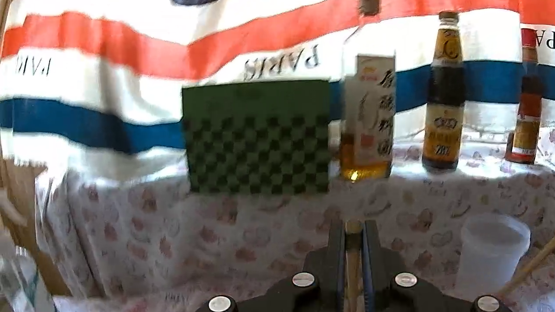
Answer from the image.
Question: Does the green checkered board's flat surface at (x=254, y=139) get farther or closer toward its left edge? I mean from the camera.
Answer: Farther

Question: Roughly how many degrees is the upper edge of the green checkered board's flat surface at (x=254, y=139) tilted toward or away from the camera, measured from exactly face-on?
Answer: 13 deg toward the camera

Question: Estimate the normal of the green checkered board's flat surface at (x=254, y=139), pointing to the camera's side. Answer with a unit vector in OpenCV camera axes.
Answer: x=-0.11, y=0.29, z=-0.95

